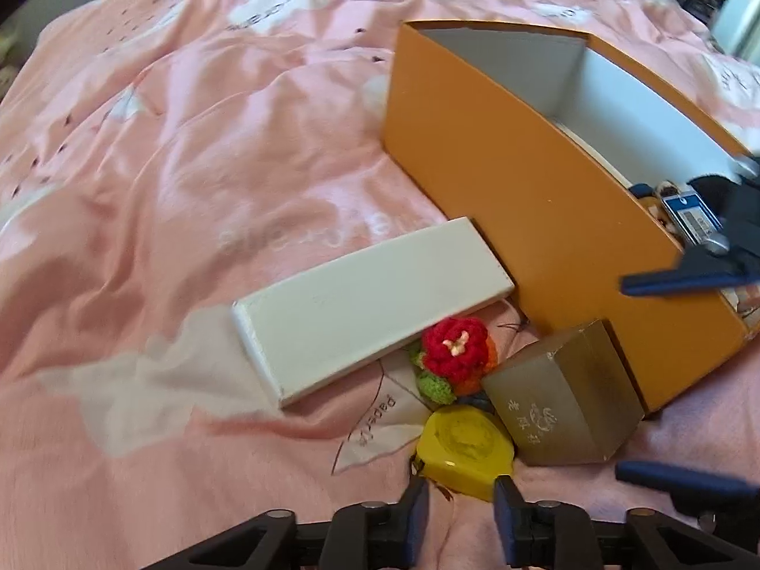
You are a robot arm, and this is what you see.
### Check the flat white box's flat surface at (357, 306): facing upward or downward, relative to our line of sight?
Up

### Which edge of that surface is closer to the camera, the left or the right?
Left

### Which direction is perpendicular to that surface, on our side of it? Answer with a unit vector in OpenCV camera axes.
(0.20, -0.51, -0.84)

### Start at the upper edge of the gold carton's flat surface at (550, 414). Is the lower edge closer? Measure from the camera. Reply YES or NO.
NO

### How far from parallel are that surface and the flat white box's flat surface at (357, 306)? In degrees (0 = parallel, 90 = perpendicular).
80°

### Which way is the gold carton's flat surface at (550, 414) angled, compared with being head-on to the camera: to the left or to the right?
Left

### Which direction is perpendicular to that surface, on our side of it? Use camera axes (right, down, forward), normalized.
(-0.77, 0.28, -0.57)

